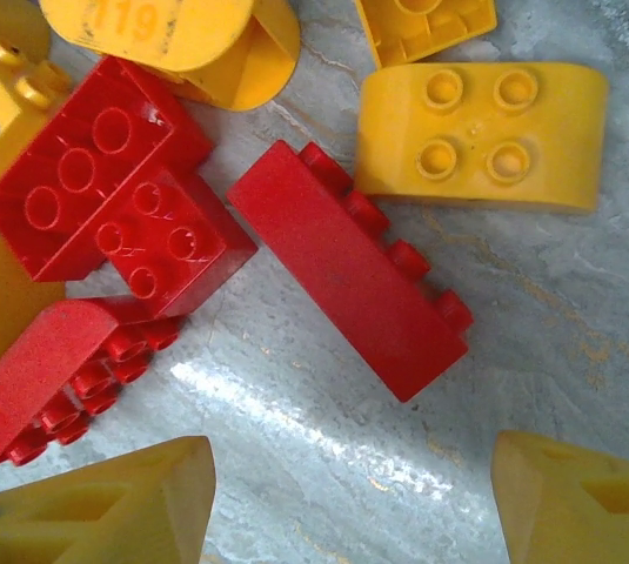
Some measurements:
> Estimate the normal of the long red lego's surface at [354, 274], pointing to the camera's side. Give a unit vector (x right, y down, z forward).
x=-0.30, y=0.03, z=-0.95
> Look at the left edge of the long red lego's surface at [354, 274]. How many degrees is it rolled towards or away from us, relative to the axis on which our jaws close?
13° away
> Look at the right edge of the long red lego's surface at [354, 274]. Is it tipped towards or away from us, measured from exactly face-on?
towards
